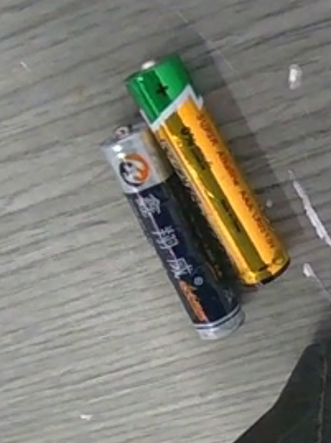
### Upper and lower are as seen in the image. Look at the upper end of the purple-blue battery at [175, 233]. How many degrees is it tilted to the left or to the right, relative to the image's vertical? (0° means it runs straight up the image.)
To the left by 27 degrees.

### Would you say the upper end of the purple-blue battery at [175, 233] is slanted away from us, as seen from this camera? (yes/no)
No.

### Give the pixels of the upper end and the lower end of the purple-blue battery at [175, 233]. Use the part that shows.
[120, 127] and [227, 334]

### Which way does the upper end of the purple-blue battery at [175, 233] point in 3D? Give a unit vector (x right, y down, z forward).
x=-0.43, y=-0.87, z=-0.25

